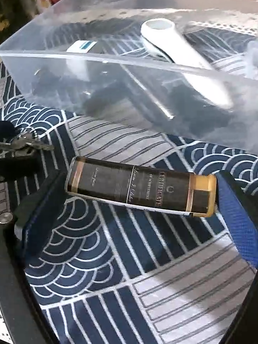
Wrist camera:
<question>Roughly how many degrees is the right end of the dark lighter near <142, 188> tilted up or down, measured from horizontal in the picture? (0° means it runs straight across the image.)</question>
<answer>11 deg down.</answer>
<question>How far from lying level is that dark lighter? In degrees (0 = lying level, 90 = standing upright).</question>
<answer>4 deg.</answer>
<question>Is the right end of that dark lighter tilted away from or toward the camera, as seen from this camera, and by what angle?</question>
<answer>5 deg toward.</answer>
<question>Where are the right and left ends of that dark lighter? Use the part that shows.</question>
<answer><217, 199> and <67, 171></answer>
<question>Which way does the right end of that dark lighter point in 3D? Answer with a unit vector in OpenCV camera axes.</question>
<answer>[0.97, 0.19, -0.15]</answer>
